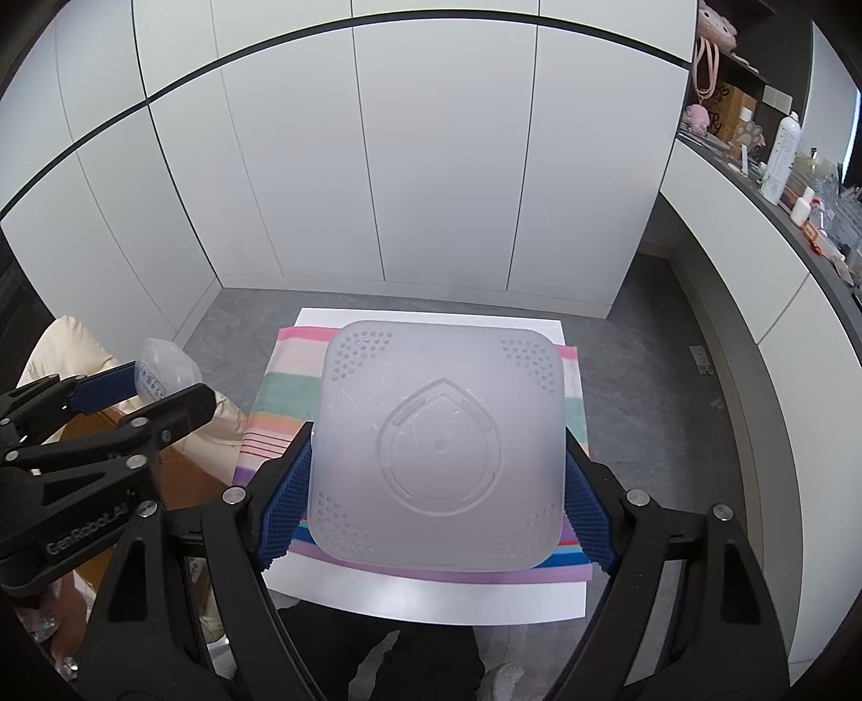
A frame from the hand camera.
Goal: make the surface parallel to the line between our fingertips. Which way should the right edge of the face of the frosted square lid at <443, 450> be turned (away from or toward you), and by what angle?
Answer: 0°
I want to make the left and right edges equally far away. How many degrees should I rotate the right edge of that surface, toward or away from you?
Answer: Turn it 2° toward me
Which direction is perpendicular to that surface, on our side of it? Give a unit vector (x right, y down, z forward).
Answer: x=-0.01, y=-0.26, z=-0.96
